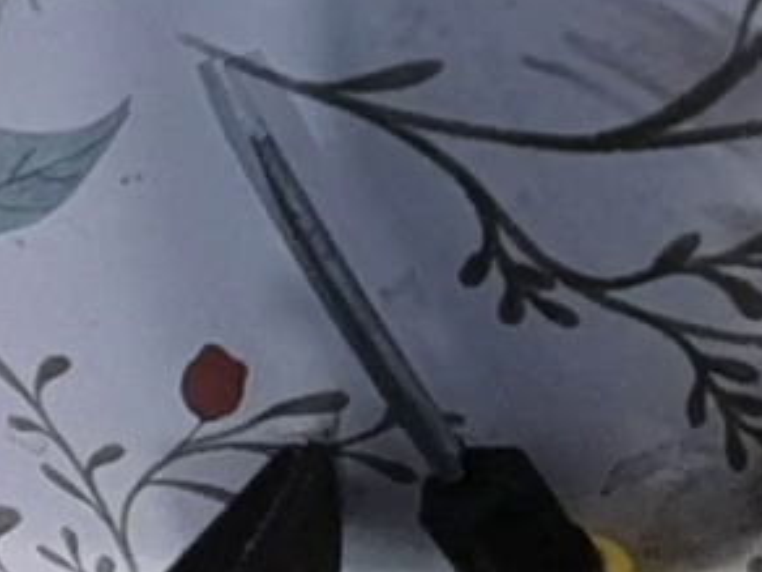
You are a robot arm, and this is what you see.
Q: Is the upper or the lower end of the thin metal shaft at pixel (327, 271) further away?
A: Lower
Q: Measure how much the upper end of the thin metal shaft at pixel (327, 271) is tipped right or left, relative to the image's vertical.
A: Left by 30 degrees
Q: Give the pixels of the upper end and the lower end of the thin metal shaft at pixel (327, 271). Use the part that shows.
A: (210, 58) and (457, 477)
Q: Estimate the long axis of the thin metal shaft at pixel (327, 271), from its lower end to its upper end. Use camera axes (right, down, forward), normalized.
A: (-0.46, -0.81, -0.36)
